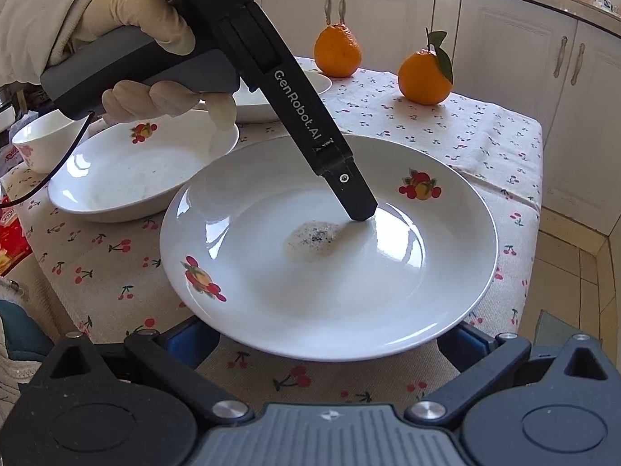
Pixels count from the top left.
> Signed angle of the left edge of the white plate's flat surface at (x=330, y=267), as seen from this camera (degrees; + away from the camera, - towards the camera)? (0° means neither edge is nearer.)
-3
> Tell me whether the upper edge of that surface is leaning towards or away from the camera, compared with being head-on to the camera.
away
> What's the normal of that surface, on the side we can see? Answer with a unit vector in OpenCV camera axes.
x=0.01, y=-0.73, z=-0.69
